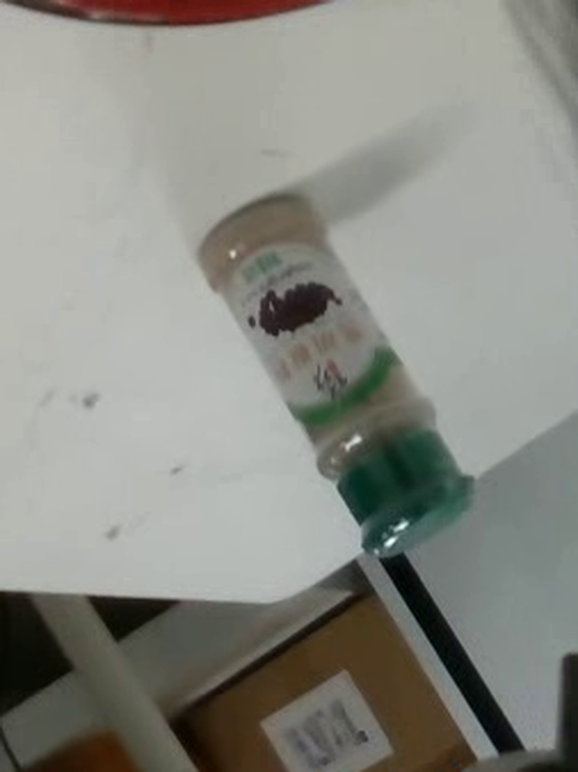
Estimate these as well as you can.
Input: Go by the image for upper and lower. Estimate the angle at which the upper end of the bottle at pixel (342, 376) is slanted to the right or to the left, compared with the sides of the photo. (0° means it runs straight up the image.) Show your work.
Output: Ends: upper (244, 208); lower (434, 534)
Result: 30 degrees left
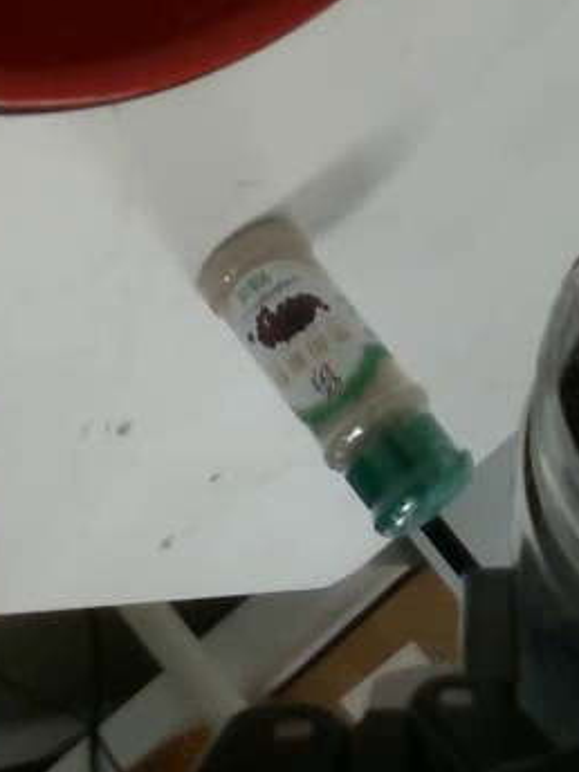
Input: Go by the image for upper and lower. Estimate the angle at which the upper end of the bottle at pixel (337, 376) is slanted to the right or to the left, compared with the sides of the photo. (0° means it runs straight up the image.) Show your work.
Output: Ends: upper (226, 239); lower (444, 507)
Result: 39 degrees left
